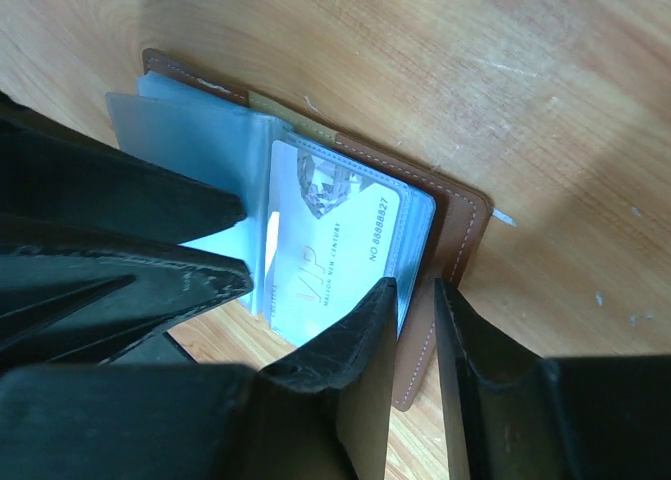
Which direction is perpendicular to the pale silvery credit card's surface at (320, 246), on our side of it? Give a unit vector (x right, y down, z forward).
[-0.61, 0.35, -0.72]
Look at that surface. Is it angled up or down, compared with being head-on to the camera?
down
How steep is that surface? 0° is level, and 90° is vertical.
1°
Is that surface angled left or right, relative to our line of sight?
left
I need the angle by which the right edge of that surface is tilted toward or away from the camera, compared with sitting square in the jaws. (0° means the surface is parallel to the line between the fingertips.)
27° toward the camera
